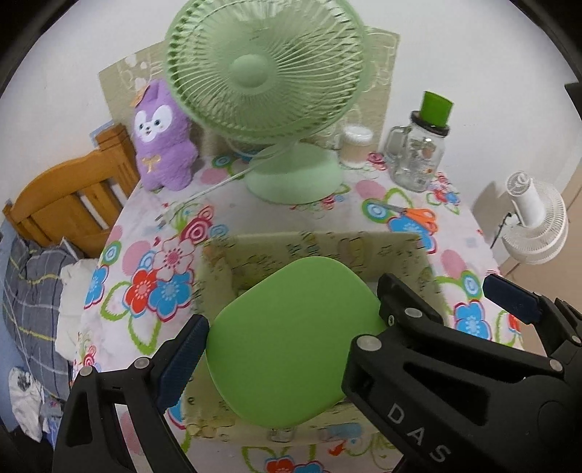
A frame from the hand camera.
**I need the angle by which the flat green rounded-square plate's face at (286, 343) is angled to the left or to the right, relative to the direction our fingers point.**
11° left

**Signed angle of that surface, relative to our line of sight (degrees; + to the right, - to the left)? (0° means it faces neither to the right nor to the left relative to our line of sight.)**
-9

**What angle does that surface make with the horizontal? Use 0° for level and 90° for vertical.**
9°

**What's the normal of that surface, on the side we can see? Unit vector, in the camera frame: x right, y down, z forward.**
x=-0.13, y=-0.52, z=-0.84

